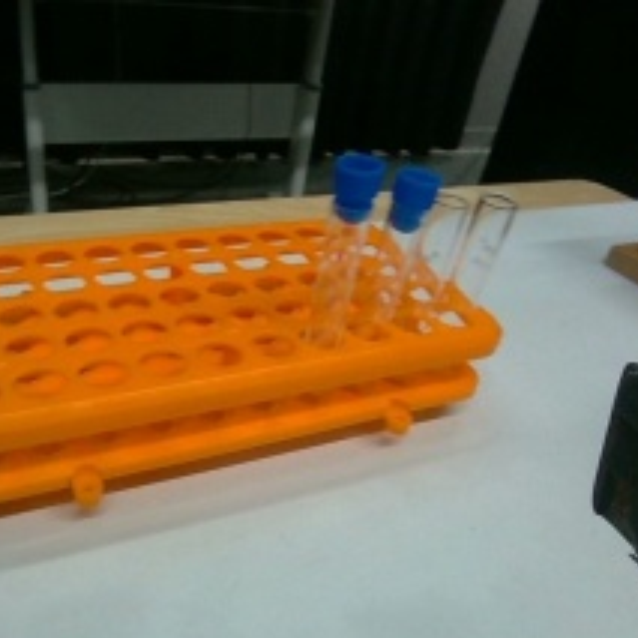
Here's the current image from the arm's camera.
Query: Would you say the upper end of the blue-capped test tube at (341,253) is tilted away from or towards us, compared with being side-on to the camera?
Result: Towards.
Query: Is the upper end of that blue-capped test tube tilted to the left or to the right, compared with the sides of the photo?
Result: Right.
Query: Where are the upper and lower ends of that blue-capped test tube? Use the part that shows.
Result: (362,154) and (322,346)
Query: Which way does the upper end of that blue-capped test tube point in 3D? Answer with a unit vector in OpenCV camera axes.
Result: x=0.14, y=-0.77, z=-0.62
